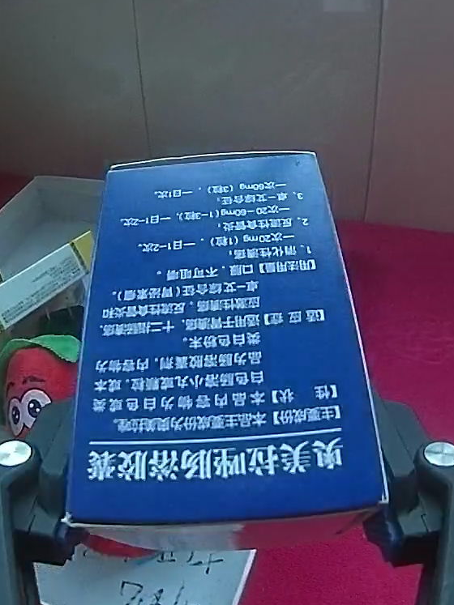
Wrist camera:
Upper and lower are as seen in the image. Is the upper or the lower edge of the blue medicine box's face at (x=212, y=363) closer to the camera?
the lower edge
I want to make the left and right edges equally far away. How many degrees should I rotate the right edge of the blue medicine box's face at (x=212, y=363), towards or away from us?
turn it 8° away from us
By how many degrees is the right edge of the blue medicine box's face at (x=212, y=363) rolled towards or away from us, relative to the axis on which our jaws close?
6° towards us
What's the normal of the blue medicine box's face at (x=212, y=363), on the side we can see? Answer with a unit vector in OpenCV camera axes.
x=-0.09, y=-0.52, z=-0.85
